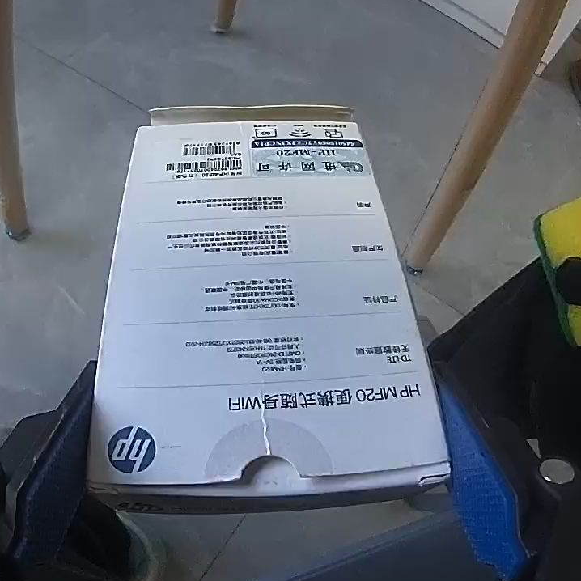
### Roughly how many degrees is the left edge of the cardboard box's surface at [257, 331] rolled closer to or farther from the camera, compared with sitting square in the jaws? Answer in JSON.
{"direction": "none", "degrees": 0}

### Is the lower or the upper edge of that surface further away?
Upper

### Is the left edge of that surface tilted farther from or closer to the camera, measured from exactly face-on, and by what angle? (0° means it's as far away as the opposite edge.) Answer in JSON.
{"direction": "none", "degrees": 0}

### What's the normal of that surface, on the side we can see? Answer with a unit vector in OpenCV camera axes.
x=0.06, y=-0.53, z=-0.85

